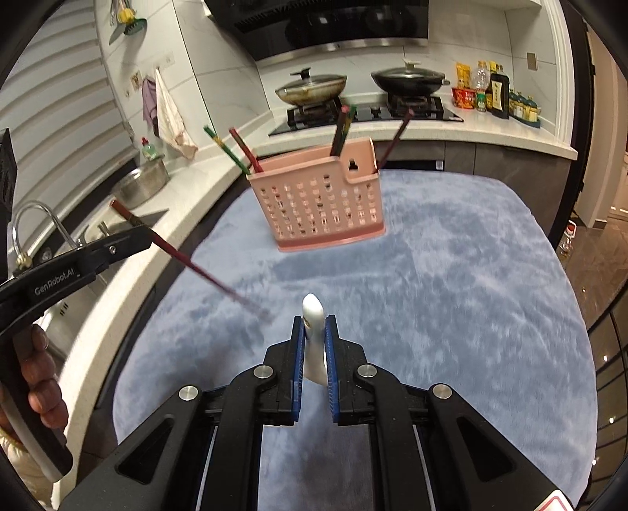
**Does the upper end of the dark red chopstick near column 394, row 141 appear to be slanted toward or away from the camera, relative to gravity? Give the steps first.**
Ends: upper column 412, row 109; lower column 376, row 172
Axis, lower to upper (right, down, forward): [0.21, -0.44, -0.87]
Up: [-0.24, -0.71, -0.66]
Result: toward the camera

